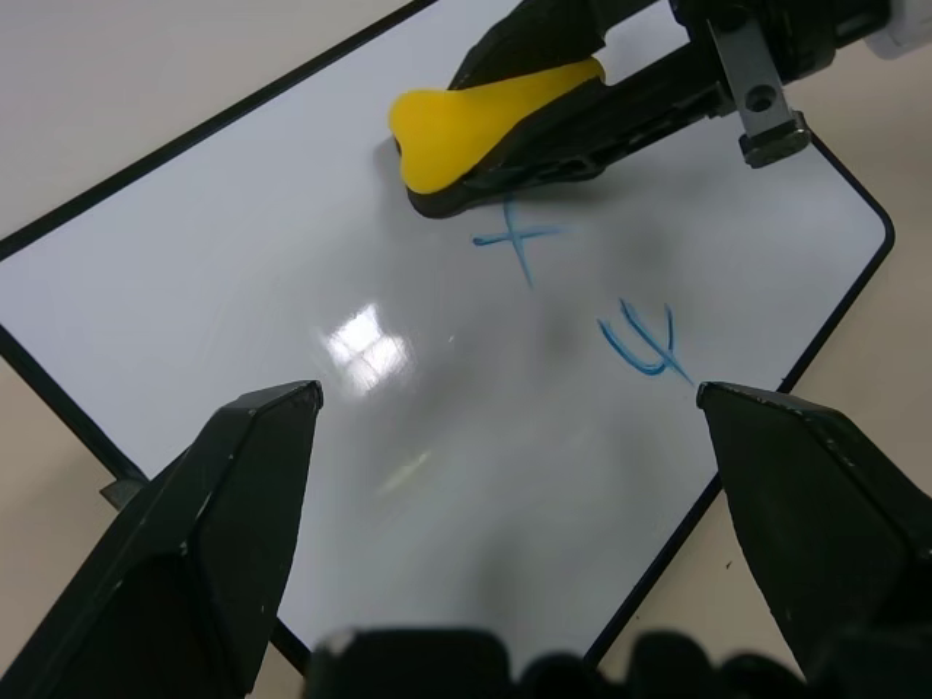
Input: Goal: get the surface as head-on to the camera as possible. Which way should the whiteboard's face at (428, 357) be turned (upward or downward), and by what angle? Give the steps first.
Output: Normal (right, down, forward): [0.27, -0.26, -0.93]
Result: turn it 15° downward
